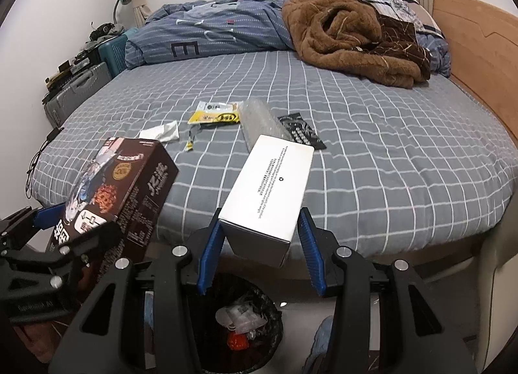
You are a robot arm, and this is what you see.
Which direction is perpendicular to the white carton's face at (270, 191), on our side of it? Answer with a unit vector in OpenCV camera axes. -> (0.00, -0.56, -0.83)
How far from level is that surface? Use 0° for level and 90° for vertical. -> 6°.
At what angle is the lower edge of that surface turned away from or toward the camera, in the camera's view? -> Toward by 32°.
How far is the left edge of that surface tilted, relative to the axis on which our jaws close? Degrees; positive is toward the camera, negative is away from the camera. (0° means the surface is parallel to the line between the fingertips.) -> 1
